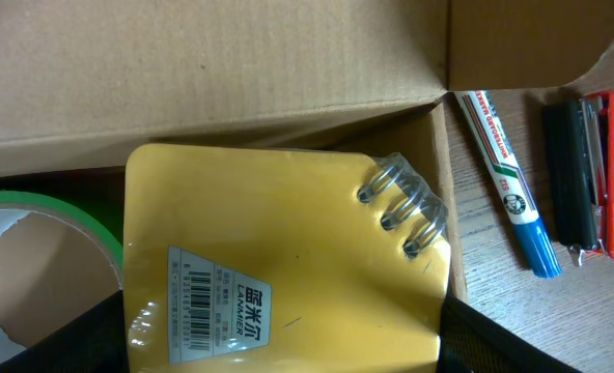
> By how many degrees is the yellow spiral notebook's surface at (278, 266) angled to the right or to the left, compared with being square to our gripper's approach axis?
right by 1°
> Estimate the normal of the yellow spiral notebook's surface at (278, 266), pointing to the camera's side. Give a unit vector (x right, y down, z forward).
x=0.08, y=0.05, z=-1.00
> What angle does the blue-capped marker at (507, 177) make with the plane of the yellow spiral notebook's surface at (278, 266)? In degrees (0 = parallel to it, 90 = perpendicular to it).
3°
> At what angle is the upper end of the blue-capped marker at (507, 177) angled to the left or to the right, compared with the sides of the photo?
left by 23°
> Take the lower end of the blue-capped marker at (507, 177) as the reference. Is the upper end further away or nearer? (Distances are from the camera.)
nearer
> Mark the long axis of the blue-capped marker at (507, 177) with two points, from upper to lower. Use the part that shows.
(468, 86) and (550, 277)
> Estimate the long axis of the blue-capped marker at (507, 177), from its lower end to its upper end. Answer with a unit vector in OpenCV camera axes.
x=-0.45, y=-0.89, z=-0.13
